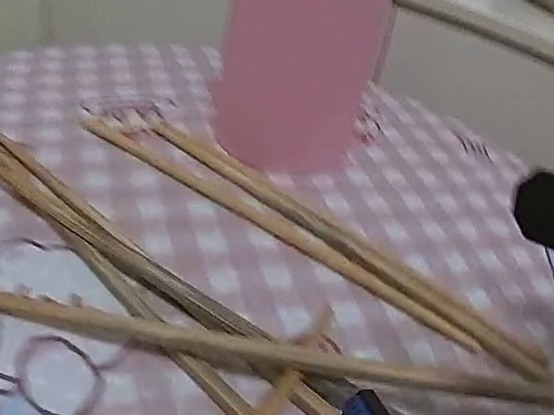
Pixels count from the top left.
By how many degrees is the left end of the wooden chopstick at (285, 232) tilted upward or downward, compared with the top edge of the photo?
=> upward by 30°
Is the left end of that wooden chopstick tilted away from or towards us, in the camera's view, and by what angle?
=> away from us by 20°
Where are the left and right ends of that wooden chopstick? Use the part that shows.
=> (84, 122) and (480, 349)
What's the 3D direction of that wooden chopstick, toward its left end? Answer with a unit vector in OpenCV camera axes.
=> x=-0.83, y=-0.45, z=0.32
